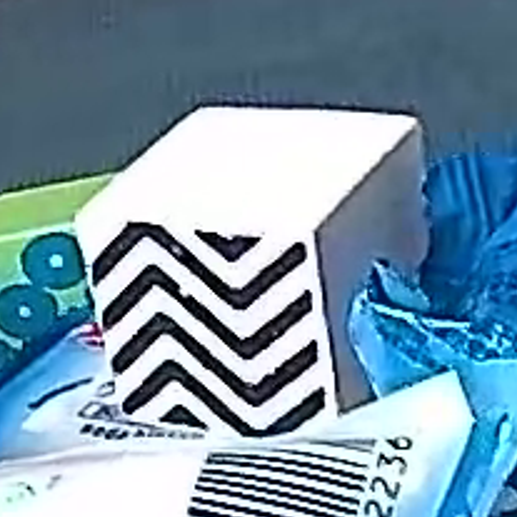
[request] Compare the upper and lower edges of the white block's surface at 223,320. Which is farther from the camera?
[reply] Lower
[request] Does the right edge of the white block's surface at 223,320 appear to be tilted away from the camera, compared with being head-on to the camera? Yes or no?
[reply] No
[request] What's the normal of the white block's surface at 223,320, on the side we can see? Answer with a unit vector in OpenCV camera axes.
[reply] (-0.45, 0.46, -0.77)
